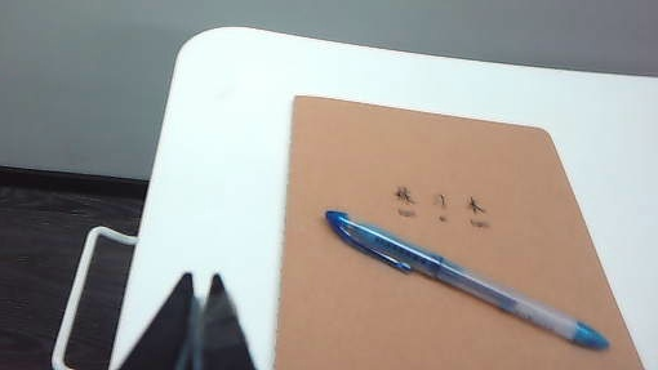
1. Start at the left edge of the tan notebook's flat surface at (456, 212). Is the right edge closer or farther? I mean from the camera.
farther
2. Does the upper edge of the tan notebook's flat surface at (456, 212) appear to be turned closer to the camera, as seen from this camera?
no
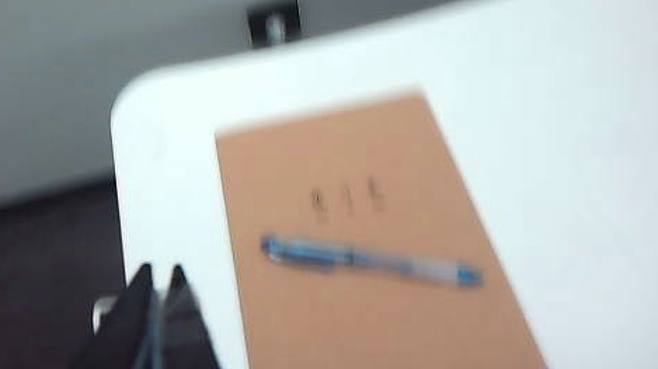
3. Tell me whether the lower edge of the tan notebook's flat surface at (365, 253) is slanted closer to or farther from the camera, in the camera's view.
closer
